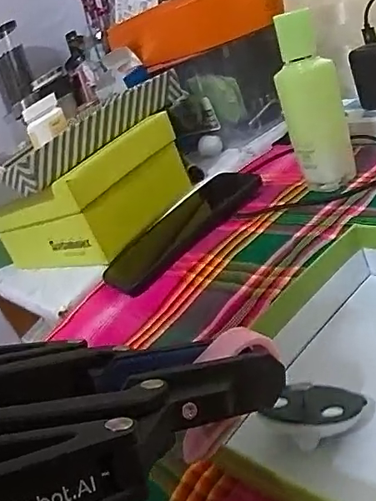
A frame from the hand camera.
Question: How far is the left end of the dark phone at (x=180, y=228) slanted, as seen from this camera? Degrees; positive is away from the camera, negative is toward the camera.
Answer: -15

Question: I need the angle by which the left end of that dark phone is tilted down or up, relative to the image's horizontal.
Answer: Down by 39°.

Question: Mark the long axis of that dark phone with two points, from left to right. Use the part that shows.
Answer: (x=110, y=289) and (x=254, y=171)

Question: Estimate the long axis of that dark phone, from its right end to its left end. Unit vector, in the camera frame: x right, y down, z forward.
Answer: [-0.76, 0.61, -0.23]

